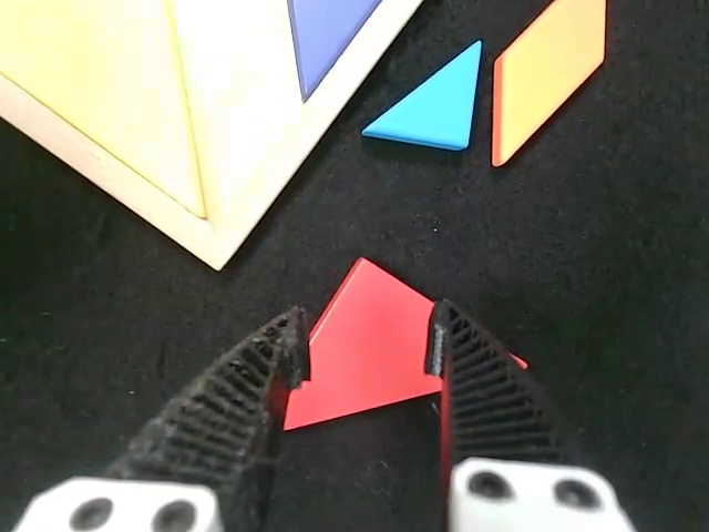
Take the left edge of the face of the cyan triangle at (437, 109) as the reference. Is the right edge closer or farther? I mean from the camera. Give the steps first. Normal (right, down, forward): (0.11, 0.08, -0.99)
Result: Farther.
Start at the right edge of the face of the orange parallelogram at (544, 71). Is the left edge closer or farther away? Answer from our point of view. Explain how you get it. Normal (right, down, forward): (0.13, 0.13, -0.98)
Result: Closer.
